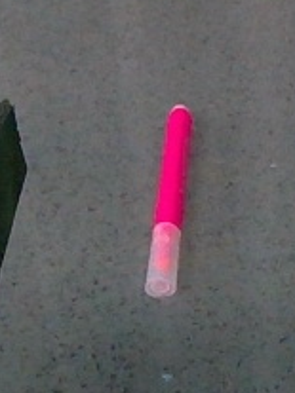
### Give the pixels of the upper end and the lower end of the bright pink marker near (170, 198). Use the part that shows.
(181, 105) and (159, 297)

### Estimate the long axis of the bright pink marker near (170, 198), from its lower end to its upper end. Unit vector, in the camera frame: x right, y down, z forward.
(0.10, -0.75, 0.66)

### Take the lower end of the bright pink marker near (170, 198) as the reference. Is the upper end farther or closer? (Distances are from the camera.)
farther

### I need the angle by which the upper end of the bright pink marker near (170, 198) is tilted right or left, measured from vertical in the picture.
right by 7 degrees

